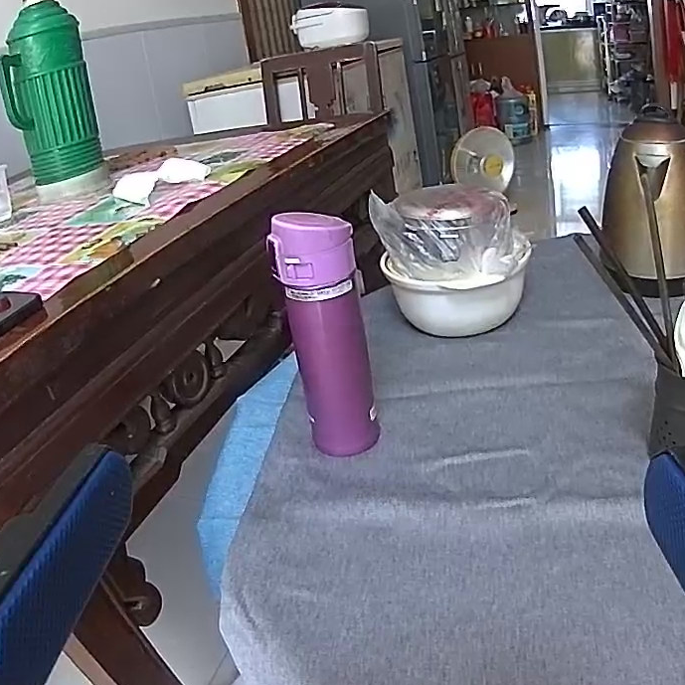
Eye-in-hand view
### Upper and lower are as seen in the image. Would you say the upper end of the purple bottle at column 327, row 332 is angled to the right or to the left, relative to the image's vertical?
left

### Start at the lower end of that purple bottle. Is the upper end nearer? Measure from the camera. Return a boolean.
true

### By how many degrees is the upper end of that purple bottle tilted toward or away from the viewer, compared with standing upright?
1° toward

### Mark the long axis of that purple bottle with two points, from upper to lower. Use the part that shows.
column 307, row 208 and column 349, row 455

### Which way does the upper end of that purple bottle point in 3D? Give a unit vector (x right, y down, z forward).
(-0.14, -0.86, -0.49)

